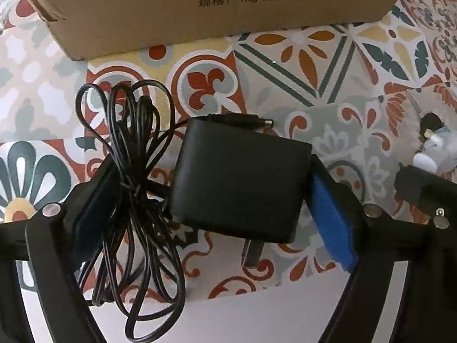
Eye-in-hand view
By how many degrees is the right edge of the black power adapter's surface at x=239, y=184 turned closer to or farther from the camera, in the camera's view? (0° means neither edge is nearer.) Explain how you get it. Normal (right, down, forward): x=0.04, y=0.01, z=-1.00
Result: farther by 5 degrees
